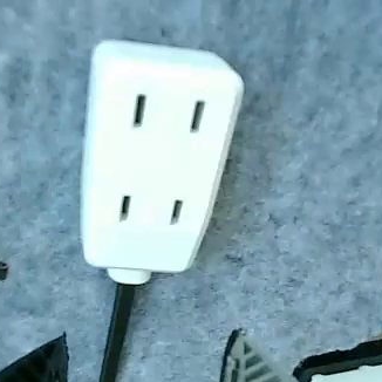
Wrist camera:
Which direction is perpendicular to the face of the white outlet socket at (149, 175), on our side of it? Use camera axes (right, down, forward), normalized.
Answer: [0.15, 0.43, -0.89]
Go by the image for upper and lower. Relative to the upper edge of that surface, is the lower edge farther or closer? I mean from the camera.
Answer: farther
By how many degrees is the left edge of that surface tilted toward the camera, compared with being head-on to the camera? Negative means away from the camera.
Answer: 5
